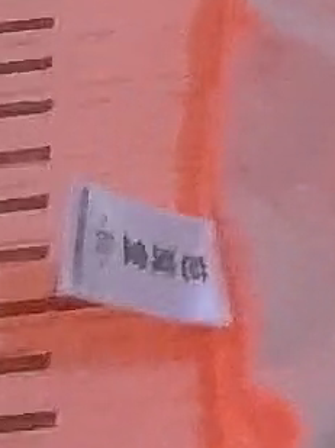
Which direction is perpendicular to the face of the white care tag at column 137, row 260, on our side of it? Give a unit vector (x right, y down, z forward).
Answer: [0.44, -0.46, -0.77]
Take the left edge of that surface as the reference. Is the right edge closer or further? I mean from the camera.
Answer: further
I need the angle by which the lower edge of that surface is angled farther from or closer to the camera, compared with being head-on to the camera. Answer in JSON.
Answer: {"direction": "closer", "degrees": 29}
